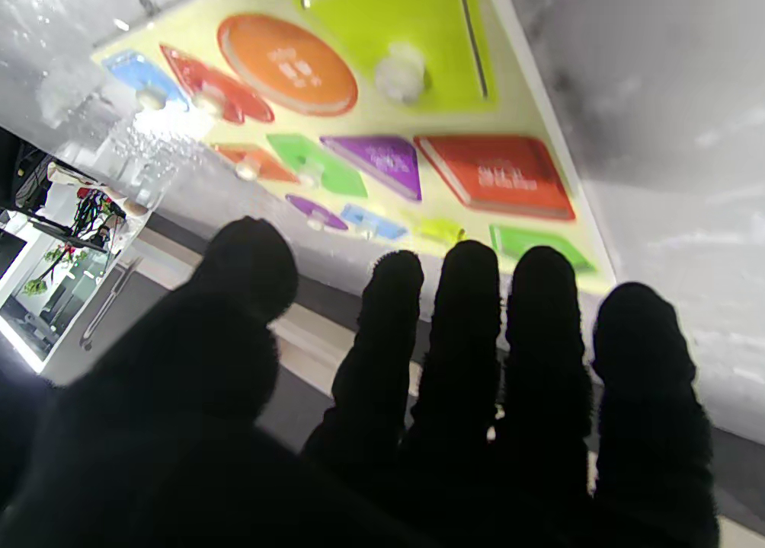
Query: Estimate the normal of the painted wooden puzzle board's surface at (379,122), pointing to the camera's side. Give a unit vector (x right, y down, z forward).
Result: x=-0.41, y=0.89, z=-0.19
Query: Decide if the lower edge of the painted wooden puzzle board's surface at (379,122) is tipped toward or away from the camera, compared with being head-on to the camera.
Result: away
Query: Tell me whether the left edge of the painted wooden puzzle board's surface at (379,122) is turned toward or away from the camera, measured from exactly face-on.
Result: away
